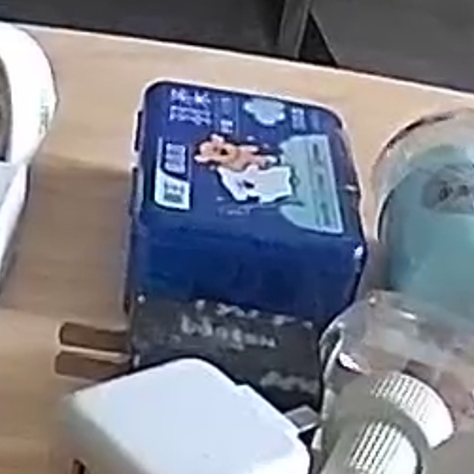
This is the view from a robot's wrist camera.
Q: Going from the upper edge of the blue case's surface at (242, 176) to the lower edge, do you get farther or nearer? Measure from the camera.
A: Nearer.
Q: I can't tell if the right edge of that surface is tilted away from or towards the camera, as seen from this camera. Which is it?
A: Away.
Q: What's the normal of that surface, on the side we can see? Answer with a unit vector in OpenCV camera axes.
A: [0.18, -0.86, -0.48]
